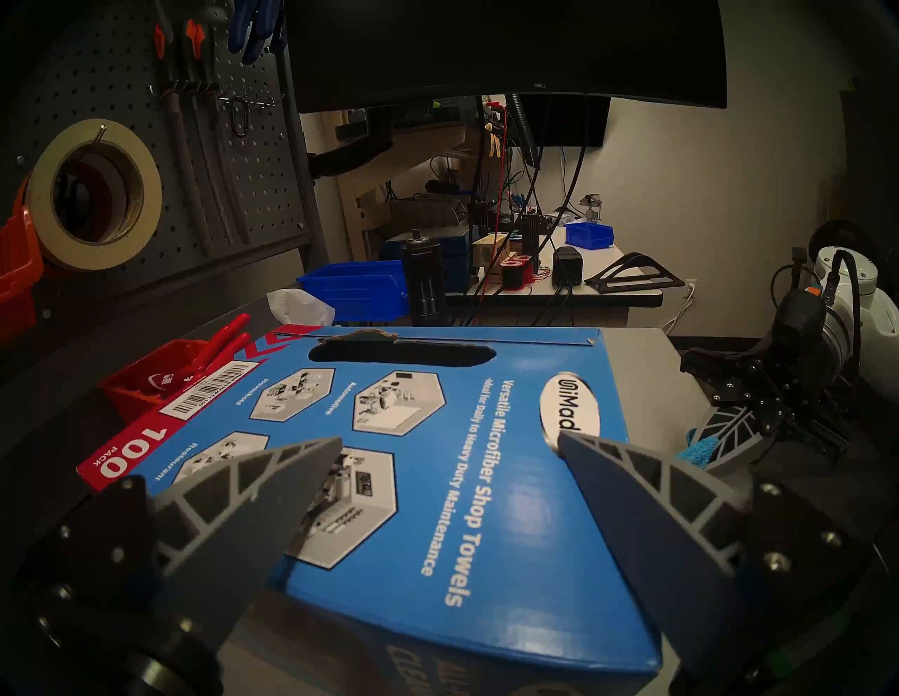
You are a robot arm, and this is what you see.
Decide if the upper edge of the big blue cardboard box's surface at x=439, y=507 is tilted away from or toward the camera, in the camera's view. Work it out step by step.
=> Normal (right, down, forward): (-0.10, -0.90, -0.43)
Result: Away
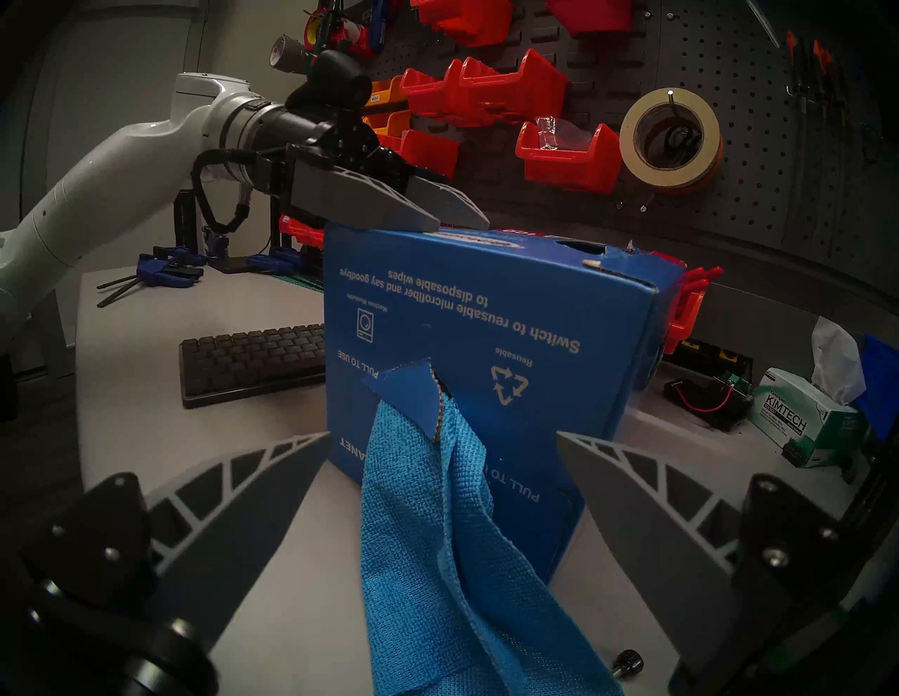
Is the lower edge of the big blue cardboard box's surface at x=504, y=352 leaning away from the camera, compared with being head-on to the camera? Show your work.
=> Normal (right, down, forward): (-0.60, 0.22, -0.77)
Result: Yes
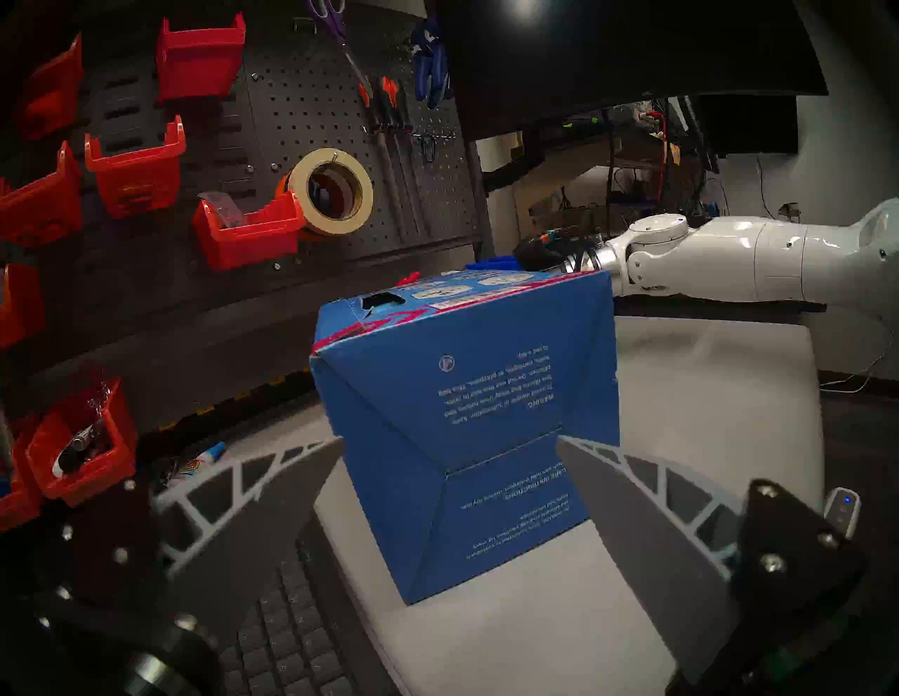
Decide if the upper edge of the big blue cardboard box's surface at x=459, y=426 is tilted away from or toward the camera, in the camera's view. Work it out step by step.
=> Normal (right, down, forward): (0.34, 0.20, -0.92)
Result: Toward
